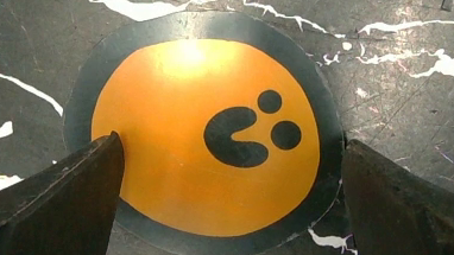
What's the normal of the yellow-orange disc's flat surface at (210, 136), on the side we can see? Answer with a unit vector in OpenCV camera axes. x=-0.05, y=0.22, z=-0.98
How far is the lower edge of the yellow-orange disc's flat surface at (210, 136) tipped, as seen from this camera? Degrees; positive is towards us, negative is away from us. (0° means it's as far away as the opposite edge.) -14
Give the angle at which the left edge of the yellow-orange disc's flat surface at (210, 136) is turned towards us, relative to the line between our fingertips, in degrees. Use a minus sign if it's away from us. -1
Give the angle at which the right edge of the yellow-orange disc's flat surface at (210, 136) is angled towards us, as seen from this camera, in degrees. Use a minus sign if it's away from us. 5
